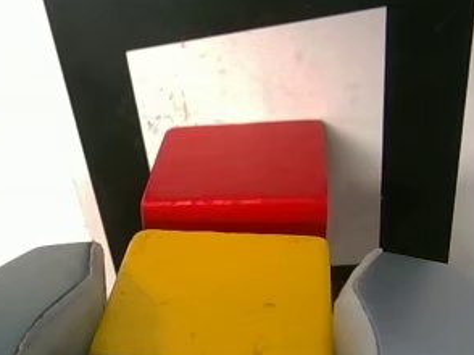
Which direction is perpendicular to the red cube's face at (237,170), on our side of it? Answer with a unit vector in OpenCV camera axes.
(-0.05, -0.89, -0.46)

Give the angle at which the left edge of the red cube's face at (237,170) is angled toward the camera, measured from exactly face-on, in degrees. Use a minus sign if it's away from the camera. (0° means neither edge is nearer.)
-6

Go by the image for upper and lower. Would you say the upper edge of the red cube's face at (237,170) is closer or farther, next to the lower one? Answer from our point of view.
Farther.

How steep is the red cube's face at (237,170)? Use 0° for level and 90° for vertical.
90 degrees.

